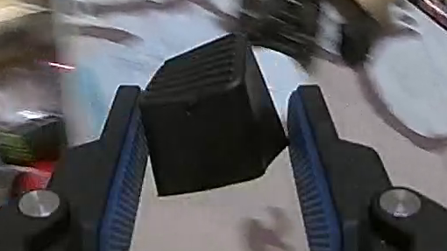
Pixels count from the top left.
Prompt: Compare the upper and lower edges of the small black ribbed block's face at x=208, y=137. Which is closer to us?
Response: upper

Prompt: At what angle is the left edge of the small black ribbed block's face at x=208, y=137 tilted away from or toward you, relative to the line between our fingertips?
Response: away by 3°

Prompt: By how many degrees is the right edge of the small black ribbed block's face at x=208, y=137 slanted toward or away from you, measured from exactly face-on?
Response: toward by 4°

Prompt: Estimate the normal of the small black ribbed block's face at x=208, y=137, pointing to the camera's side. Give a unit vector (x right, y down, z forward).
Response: [-0.03, 0.39, -0.92]

